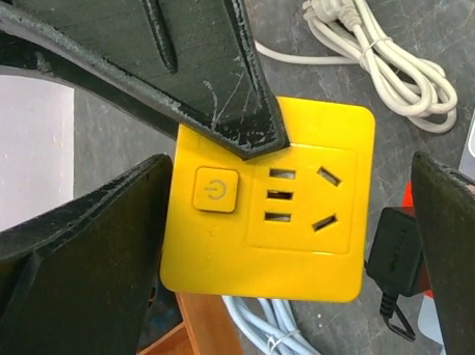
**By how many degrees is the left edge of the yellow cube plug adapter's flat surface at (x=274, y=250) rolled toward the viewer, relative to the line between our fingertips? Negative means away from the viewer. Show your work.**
Normal (right, down, forward): (0.04, 0.05, -1.00)
Line between the fingertips: (0.99, 0.00, -0.13)
Result: 10

